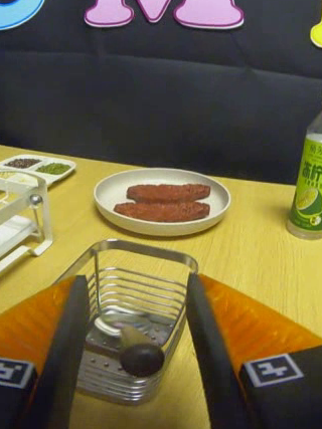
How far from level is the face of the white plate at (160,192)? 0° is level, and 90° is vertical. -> 1 deg
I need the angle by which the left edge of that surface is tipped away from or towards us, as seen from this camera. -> 4 deg towards
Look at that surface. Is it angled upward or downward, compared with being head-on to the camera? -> up
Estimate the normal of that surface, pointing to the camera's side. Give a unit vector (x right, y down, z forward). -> x=0.04, y=-0.85, z=-0.52
